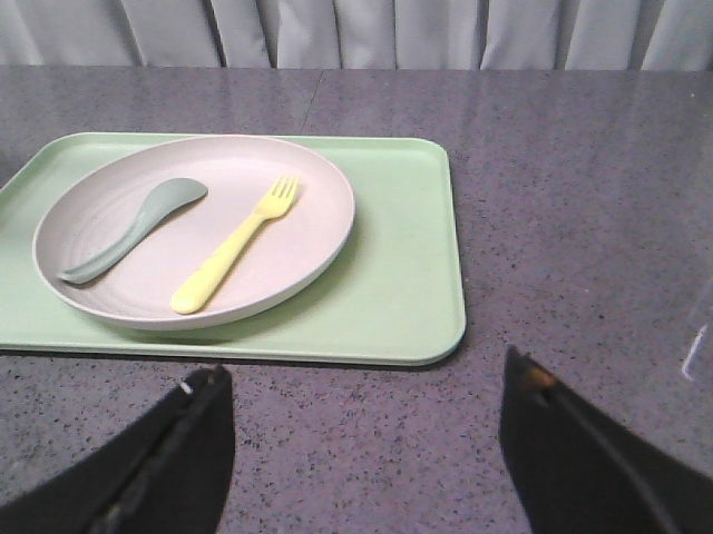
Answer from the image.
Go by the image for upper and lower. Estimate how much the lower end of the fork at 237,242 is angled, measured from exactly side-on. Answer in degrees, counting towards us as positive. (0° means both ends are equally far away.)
40

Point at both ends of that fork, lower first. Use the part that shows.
176,311 and 295,176

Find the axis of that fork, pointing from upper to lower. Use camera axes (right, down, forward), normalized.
(-0.37, 0.62, -0.69)

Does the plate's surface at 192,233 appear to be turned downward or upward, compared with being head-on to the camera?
up

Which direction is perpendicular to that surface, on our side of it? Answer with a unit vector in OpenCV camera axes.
(-0.01, -0.74, -0.67)

